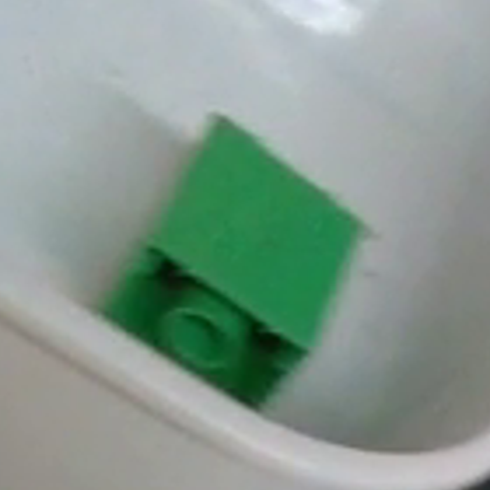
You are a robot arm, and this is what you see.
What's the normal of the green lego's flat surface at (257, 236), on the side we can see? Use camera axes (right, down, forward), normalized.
(0.44, -0.61, -0.65)

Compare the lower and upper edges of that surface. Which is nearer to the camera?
the lower edge

